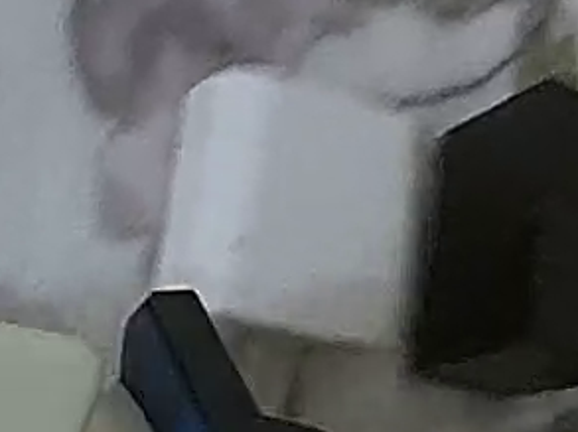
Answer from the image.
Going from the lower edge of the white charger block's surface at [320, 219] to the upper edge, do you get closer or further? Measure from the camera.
Further.

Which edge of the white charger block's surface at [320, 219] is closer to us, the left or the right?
Left.

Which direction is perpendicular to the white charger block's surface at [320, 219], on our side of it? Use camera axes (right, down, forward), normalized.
(0.46, -0.15, -0.87)

